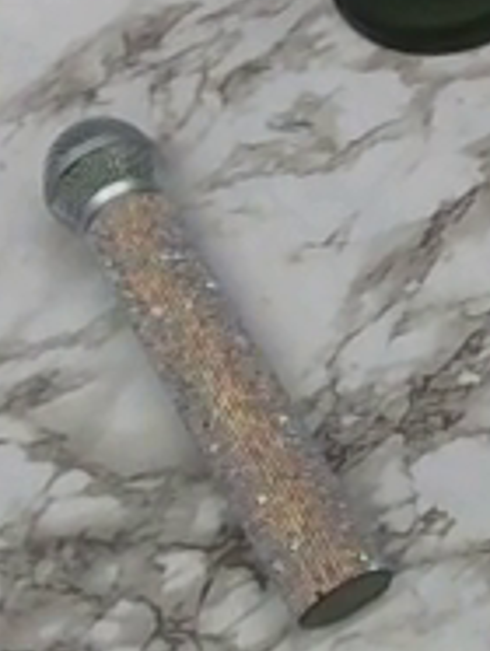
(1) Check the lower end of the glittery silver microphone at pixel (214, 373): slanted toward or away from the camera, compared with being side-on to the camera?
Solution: toward
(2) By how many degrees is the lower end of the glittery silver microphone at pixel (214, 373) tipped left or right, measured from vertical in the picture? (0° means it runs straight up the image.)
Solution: 29 degrees right
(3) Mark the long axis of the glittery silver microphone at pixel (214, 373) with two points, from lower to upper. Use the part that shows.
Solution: (350, 615) and (76, 125)
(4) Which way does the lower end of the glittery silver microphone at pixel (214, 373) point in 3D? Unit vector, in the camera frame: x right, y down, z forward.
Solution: (0.44, 0.76, -0.48)
